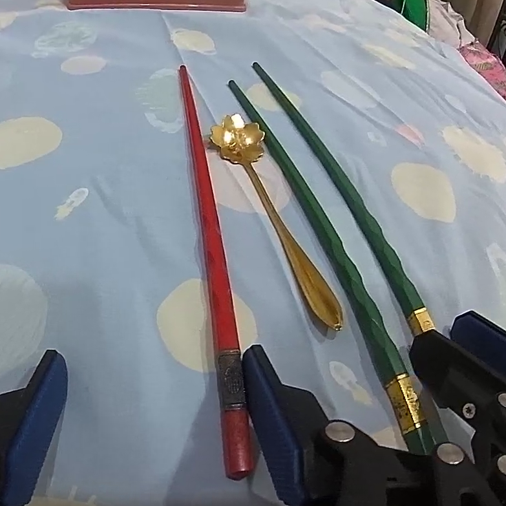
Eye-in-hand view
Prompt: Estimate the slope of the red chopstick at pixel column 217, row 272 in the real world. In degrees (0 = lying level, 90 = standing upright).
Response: 1 degree

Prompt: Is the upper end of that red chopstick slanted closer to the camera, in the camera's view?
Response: no

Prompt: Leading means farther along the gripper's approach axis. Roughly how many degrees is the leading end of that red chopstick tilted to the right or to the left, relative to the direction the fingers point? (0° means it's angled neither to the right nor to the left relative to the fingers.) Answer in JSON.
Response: {"direction": "left", "degrees": 1}

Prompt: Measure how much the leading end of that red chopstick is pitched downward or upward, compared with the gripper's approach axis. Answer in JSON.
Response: {"direction": "up", "degrees": 36}

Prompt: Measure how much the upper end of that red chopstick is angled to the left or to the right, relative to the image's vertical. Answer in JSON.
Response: {"direction": "left", "degrees": 8}

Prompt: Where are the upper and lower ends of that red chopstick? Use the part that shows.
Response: column 181, row 65 and column 240, row 479

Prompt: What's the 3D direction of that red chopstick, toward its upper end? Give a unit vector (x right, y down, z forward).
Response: x=-0.17, y=-0.78, z=0.59

